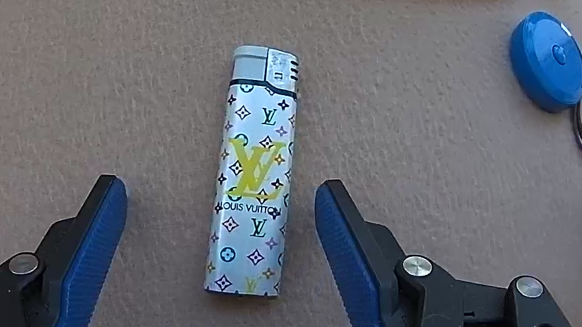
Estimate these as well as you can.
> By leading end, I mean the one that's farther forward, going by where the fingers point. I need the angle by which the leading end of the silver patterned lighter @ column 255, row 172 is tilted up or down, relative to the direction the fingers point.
up by 51 deg
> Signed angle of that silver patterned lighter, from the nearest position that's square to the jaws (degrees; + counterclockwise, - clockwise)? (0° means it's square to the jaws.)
-8
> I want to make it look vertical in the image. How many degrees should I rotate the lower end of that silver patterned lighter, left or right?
turn it right by 5 deg
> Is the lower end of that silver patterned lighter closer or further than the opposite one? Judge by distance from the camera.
closer
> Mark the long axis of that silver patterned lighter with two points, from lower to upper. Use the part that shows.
column 242, row 296 and column 265, row 48
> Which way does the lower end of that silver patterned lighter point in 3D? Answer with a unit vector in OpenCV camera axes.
(-0.06, 0.97, -0.22)
